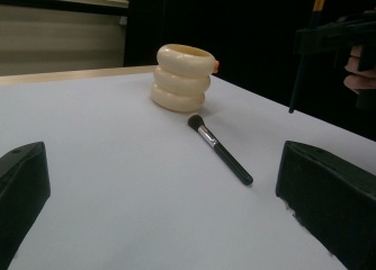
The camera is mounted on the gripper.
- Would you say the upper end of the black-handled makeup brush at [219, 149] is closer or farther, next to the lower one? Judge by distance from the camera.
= farther
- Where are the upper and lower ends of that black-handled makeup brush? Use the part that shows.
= [191, 117] and [250, 183]
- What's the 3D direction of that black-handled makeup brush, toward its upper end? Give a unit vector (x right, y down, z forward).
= (-0.42, -0.55, 0.72)
